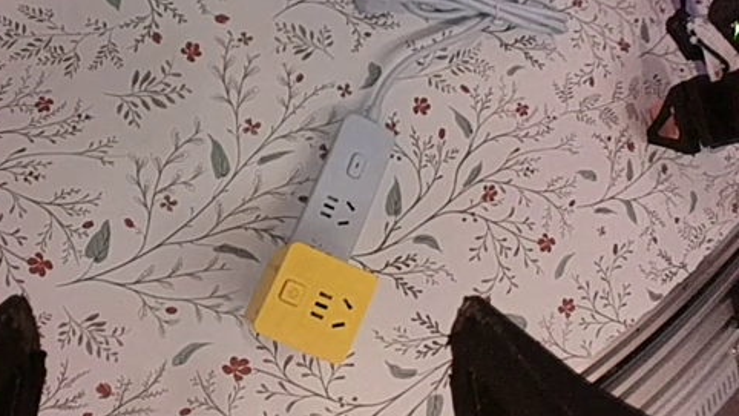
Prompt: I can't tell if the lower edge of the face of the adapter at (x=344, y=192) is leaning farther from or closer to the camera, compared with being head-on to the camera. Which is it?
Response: Closer.

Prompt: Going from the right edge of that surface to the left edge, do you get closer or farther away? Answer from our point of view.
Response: Closer.

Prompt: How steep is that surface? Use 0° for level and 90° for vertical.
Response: 1 degree.

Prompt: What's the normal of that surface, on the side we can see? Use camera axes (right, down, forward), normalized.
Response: [0.33, -0.12, -0.94]

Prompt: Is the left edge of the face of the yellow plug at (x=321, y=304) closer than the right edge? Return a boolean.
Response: True

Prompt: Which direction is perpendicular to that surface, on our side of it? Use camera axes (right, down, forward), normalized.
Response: [0.32, -0.14, -0.94]

